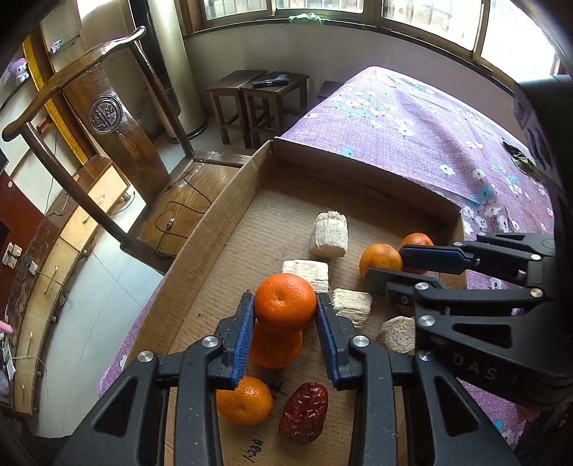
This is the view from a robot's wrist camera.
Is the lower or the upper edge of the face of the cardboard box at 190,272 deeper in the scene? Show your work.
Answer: Normal (right, down, forward): [0.89, 0.23, -0.40]
Result: lower
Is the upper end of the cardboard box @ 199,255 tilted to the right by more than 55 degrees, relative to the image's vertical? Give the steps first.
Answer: Ends: upper 273,146; lower 141,372
Result: nope
